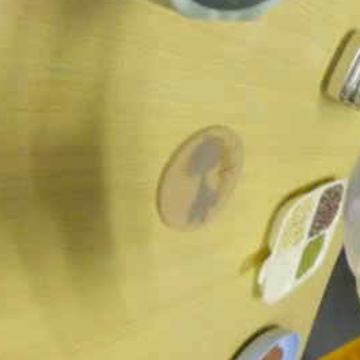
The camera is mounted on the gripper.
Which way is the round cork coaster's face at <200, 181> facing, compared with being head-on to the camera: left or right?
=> right
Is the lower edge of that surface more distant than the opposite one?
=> yes
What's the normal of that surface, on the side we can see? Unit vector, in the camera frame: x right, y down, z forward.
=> [0.69, 0.42, -0.59]
